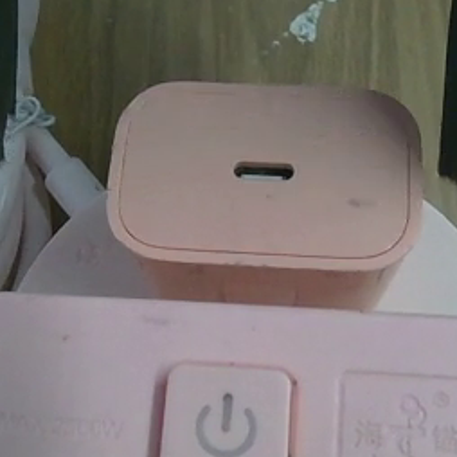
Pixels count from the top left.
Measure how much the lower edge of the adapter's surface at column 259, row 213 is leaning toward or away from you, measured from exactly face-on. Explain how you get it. Normal (right, down, forward): [-0.03, -0.36, -0.93]
Result: 23 degrees toward me
